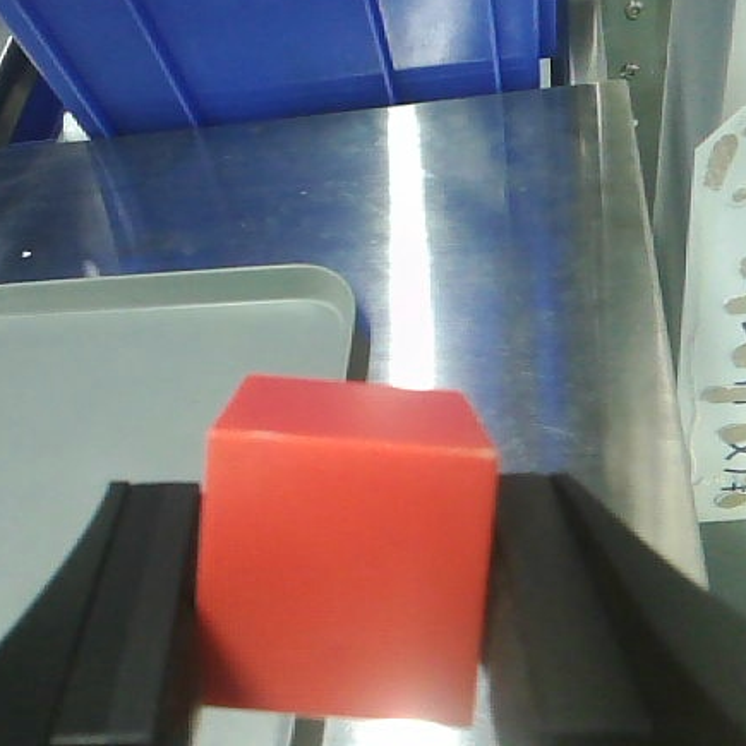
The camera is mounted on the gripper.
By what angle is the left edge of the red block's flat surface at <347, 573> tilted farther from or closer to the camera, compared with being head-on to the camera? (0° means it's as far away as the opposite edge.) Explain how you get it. Normal (right, down, forward): [0.06, 0.21, -0.98]
Result: closer to the camera by 2 deg
